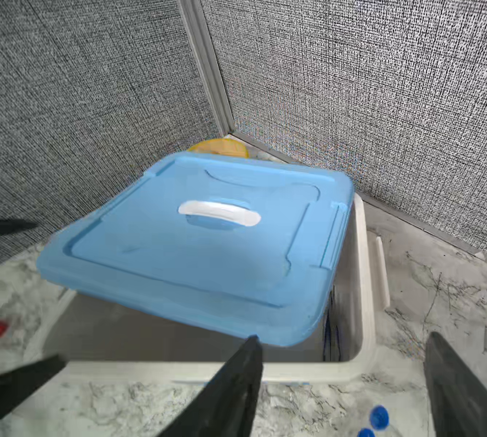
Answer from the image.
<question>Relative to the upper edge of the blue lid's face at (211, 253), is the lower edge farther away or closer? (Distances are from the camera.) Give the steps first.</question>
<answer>Normal (right, down, forward): (-0.27, -0.69, -0.67)
Result: closer</answer>
